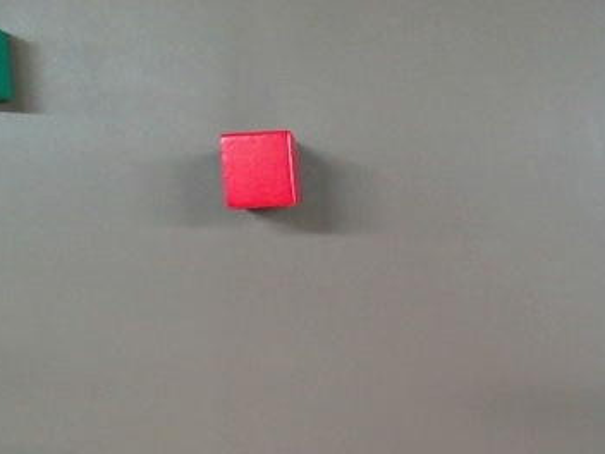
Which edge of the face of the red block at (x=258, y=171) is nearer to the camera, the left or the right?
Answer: the right edge
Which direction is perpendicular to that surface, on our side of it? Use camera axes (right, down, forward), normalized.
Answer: x=-0.13, y=0.16, z=-0.98
